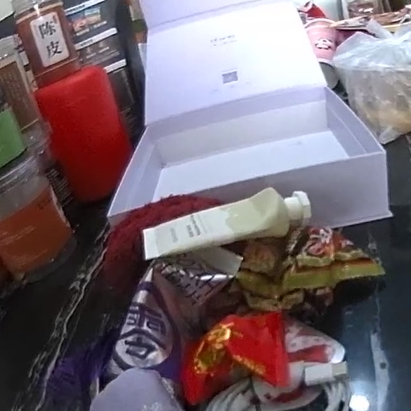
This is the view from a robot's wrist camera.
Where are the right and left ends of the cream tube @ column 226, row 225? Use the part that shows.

column 311, row 205 and column 141, row 247

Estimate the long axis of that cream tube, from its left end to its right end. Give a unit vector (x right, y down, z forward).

x=0.97, y=-0.23, z=0.07

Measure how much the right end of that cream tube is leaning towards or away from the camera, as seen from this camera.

away by 6°

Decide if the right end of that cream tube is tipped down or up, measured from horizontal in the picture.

up

